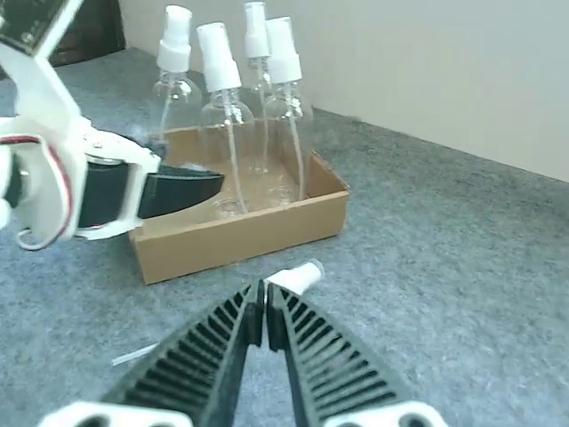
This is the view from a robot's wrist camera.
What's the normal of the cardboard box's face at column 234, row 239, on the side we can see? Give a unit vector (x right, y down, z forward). x=0.38, y=0.61, z=-0.70
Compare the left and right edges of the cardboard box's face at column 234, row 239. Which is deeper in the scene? The right edge.
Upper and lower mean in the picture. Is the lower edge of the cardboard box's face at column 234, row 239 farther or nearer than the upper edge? Farther.
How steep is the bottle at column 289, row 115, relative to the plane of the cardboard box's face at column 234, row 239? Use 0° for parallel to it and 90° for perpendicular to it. 8°.
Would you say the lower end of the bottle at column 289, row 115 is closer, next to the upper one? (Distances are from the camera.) Nope.
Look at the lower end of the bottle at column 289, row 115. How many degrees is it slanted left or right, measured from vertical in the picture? 5° right.
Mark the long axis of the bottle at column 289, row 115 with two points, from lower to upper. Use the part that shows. column 297, row 203 and column 279, row 17
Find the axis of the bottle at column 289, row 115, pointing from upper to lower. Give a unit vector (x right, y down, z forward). x=0.10, y=0.82, z=0.57
